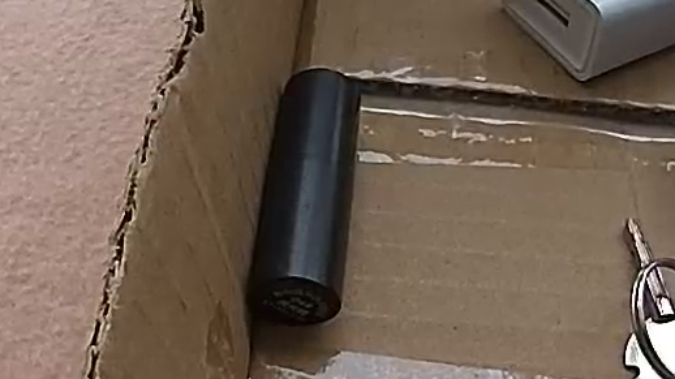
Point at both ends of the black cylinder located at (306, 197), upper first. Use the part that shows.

(323, 67) and (290, 327)

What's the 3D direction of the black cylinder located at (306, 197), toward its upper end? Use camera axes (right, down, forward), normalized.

(0.08, -0.79, 0.61)

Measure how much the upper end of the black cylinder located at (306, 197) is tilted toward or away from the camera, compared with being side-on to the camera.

38 deg away

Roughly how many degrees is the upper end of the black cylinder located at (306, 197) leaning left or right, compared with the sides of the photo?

7 deg right

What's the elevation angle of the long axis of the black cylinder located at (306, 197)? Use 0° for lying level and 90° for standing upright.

0 deg

